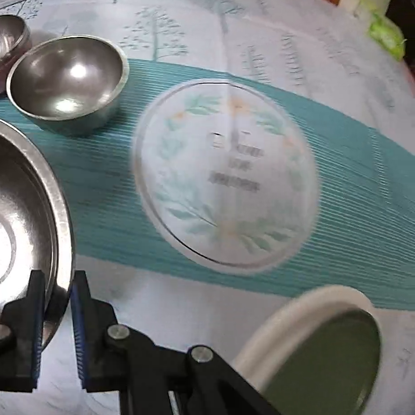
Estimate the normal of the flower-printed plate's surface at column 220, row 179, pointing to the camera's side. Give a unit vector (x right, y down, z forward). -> x=0.25, y=-0.30, z=-0.92
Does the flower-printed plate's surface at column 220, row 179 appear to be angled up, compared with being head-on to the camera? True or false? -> True
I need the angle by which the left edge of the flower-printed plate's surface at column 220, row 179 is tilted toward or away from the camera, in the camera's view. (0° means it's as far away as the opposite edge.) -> Toward by 18°
